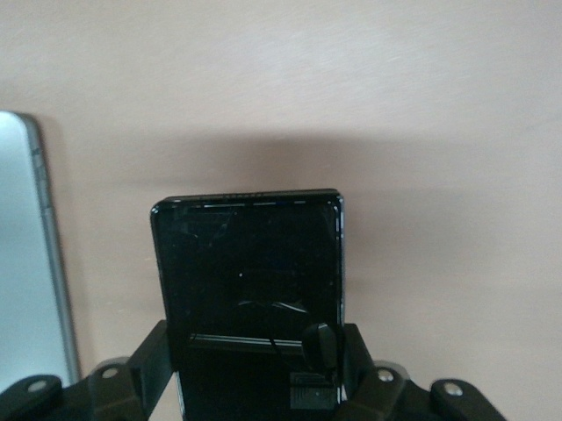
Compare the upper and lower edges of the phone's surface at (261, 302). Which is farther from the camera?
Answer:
the lower edge
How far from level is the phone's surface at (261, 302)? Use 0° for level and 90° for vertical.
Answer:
5 degrees
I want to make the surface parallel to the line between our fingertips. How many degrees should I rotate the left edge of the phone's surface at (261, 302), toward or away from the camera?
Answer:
turn it toward the camera by 3 degrees
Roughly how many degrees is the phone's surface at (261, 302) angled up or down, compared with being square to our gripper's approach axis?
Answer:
down by 5 degrees
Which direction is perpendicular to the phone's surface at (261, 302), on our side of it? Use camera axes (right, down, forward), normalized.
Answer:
[-0.05, 0.20, -0.98]
